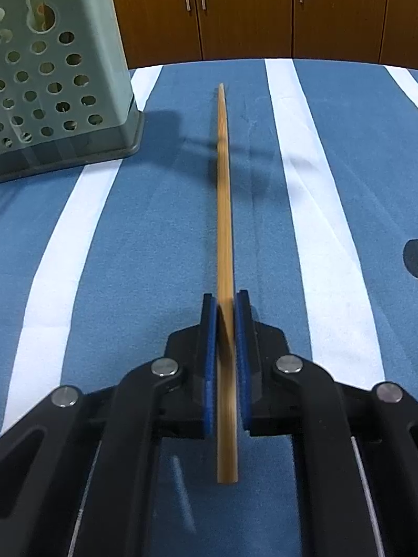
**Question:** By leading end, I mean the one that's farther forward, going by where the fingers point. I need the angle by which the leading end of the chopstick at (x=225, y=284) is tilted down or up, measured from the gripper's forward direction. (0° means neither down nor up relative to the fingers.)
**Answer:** up by 34 degrees

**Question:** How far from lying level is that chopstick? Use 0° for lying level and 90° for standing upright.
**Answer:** 1 degree

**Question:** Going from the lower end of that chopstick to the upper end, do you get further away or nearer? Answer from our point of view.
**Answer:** further away

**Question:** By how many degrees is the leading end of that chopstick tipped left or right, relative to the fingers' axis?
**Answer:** left by 1 degree

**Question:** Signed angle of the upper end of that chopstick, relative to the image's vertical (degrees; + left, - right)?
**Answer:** 1

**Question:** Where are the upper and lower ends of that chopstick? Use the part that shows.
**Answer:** (x=221, y=83) and (x=228, y=483)

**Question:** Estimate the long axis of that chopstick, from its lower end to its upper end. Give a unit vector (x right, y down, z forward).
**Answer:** [0.01, -0.85, 0.52]

